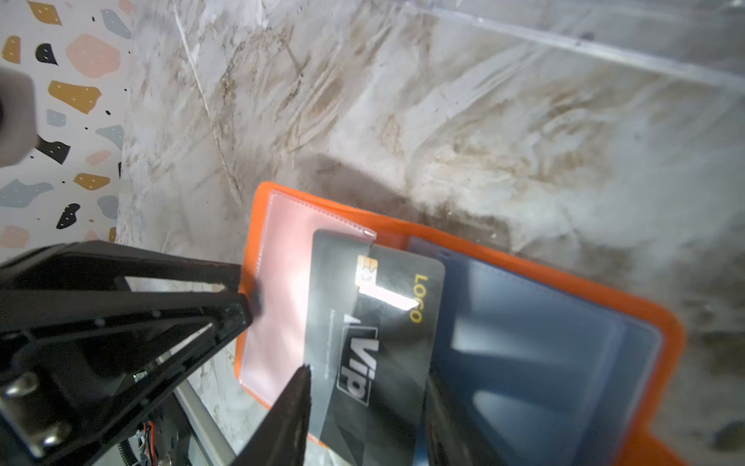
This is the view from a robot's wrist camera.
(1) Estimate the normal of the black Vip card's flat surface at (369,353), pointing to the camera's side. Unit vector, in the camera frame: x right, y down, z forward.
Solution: [-0.48, 0.07, -0.87]
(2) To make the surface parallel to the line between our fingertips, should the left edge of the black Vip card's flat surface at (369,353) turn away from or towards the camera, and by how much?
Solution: turn it 30° towards the camera
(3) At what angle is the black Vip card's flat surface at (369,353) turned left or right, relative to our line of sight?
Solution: 32° left
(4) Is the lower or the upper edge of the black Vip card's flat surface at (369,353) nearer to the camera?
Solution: upper
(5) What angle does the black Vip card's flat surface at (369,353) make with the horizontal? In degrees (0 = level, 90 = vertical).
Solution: 8°
